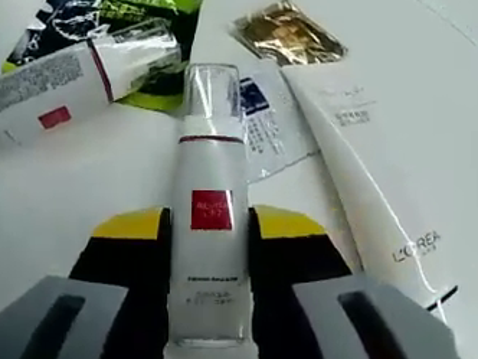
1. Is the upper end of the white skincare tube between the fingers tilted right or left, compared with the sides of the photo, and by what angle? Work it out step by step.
Ends: upper (x=213, y=65); lower (x=206, y=346)
Result: Right by 1°.
